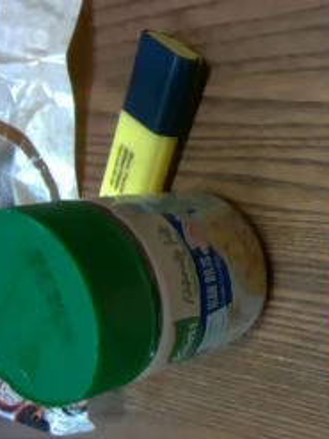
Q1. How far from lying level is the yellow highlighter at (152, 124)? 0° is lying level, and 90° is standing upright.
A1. 0°

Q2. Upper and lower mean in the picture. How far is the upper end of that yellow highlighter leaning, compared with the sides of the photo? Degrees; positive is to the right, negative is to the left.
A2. 19

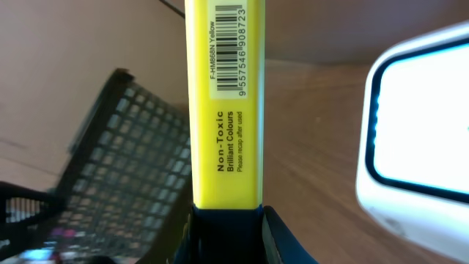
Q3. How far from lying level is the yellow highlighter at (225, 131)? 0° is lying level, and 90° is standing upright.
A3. 30°

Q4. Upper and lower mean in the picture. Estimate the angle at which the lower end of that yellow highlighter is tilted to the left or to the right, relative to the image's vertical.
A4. 0°

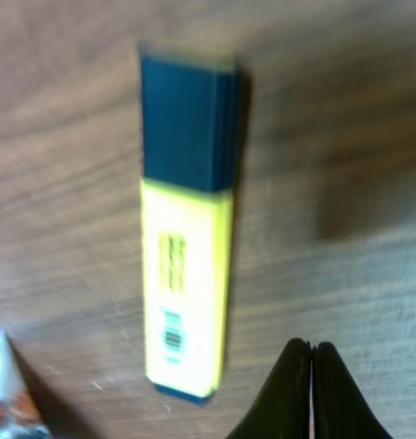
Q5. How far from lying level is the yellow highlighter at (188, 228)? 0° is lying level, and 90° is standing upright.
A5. 1°

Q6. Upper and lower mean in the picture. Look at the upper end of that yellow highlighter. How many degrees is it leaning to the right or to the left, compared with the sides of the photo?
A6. 1° to the right

